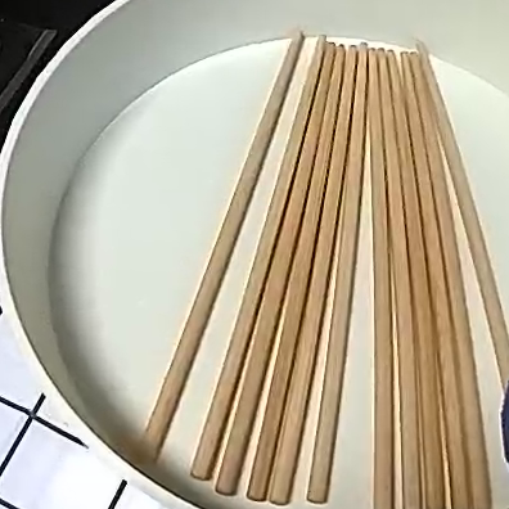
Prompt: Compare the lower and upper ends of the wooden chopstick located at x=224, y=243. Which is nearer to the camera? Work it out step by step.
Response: Ends: upper x=298, y=31; lower x=147, y=454
Axis, lower to upper (right, down, forward): [0.27, -0.83, 0.49]
Result: The lower end

